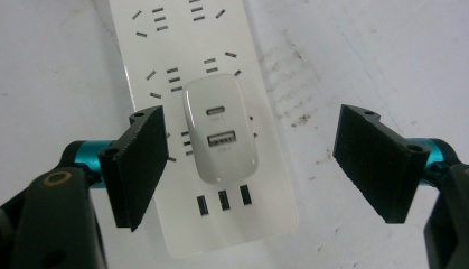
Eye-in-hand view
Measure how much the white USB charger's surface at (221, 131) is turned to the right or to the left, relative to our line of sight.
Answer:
To the left by 4°.
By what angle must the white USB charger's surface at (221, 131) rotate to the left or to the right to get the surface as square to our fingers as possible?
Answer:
Turn it to the right by 2°.
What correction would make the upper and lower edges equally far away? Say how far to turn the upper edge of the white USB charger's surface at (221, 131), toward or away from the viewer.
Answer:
Turn it toward the viewer by 4°.
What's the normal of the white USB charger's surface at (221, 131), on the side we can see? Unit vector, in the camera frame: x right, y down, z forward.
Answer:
[-0.01, -0.06, -1.00]
